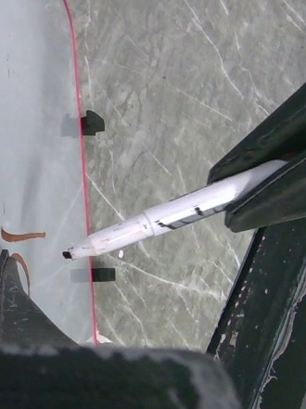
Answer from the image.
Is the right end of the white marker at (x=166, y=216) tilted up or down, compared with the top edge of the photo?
Up
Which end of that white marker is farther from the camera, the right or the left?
The right end
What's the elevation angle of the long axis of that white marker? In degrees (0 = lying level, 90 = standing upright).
23°
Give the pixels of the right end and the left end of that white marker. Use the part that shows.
(x=287, y=165) and (x=65, y=259)
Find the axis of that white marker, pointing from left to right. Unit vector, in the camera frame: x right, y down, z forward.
x=0.90, y=-0.40, z=0.15
